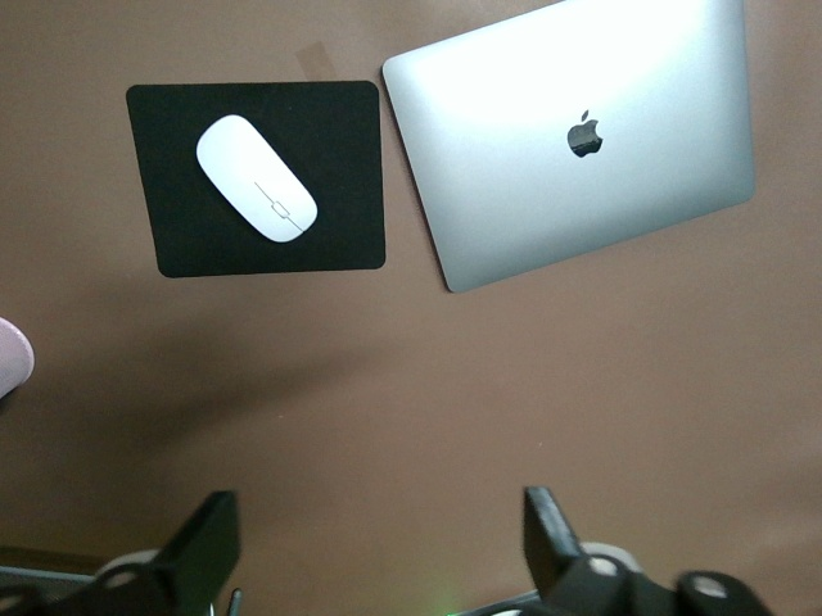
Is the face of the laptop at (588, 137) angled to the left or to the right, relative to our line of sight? Right
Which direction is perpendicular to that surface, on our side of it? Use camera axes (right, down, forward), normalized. [0.08, 0.32, -0.95]
